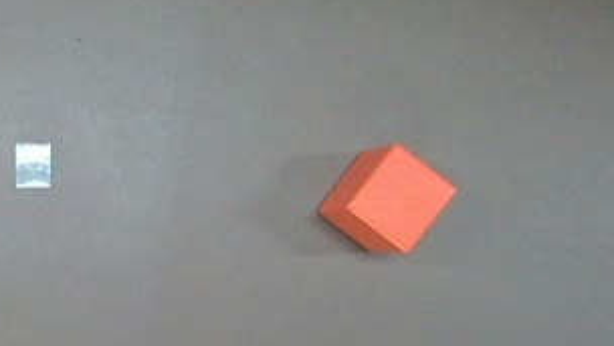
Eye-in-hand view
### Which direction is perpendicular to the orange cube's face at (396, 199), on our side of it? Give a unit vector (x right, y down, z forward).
[0.38, -0.02, -0.93]

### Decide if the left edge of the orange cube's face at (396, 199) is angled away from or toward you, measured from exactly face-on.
Toward.

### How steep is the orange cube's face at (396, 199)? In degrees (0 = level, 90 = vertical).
3°.

